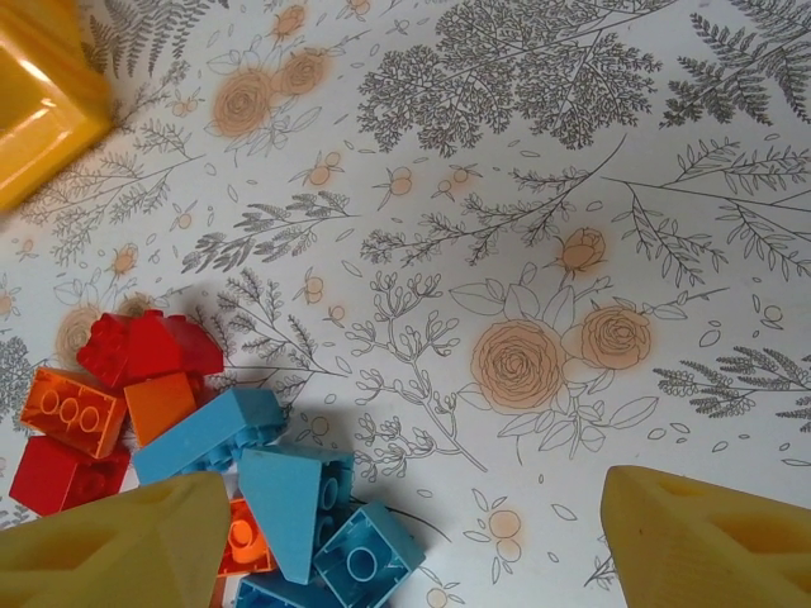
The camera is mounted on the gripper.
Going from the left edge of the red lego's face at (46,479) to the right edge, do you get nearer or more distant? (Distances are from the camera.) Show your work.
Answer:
Normal (right, down, forward): [-0.33, -0.16, -0.93]
Result: nearer
